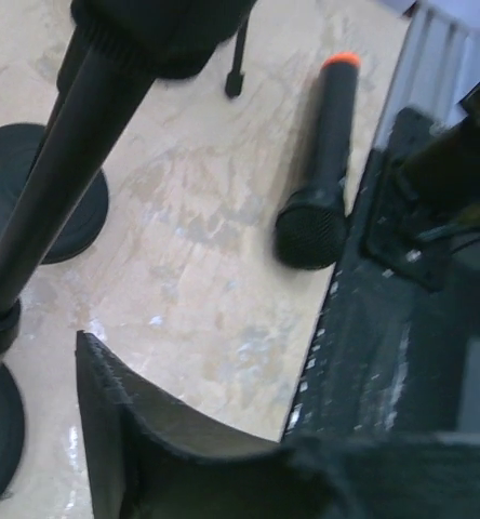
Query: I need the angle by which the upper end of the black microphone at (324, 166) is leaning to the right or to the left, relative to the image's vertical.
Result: to the right by 11°
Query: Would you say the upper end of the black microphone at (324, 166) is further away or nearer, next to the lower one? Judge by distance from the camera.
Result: further away
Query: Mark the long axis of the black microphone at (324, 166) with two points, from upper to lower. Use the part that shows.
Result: (347, 52) and (304, 269)
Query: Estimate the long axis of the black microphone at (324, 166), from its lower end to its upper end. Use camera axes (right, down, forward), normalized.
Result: x=0.20, y=-0.75, z=0.64
